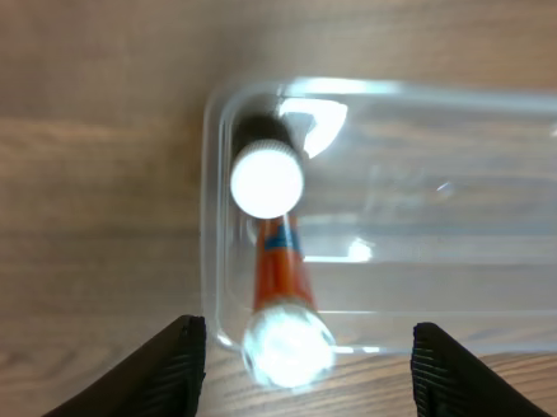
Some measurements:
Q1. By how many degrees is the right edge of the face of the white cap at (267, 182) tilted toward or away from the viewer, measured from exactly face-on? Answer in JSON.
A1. {"direction": "away", "degrees": 2}

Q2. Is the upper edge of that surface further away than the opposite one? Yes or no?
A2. no

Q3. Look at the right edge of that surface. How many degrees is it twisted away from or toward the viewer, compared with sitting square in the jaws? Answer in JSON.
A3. {"direction": "away", "degrees": 8}

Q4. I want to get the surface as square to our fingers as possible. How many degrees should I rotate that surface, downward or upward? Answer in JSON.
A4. {"turn": "down", "degrees": 13}

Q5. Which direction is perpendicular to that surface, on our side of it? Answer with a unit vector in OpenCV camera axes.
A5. x=0.06, y=0.26, z=-0.96

